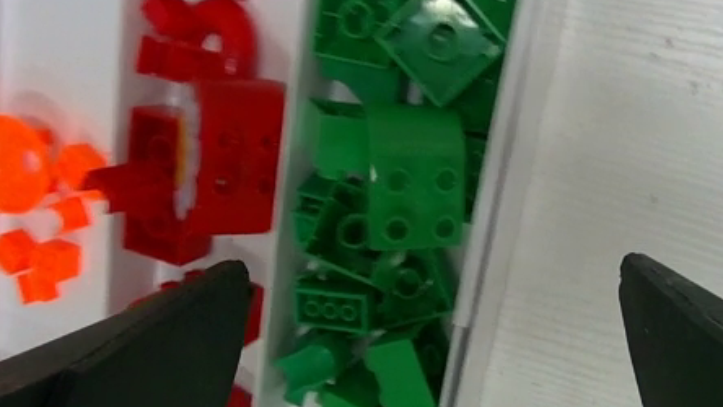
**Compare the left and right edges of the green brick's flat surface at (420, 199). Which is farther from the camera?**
Right

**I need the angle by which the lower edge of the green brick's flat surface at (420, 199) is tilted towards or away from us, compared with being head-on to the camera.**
5° away

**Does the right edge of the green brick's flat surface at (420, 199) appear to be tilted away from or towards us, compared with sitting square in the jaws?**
Away

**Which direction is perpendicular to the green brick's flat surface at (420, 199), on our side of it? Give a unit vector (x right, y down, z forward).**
[0.09, 0.10, -0.99]

